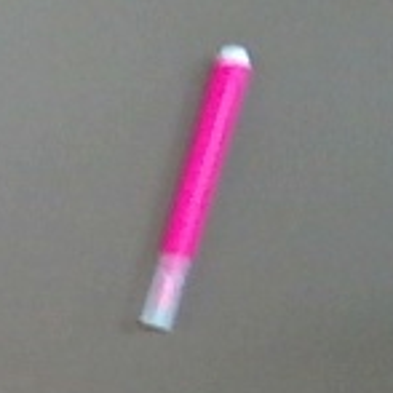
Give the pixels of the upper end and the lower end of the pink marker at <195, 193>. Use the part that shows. <238, 46> and <155, 329>
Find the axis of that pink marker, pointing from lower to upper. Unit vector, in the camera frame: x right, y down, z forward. (0.23, -0.97, 0.04)
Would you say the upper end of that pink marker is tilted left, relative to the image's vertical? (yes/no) no
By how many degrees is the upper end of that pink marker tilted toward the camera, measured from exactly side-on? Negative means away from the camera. -3
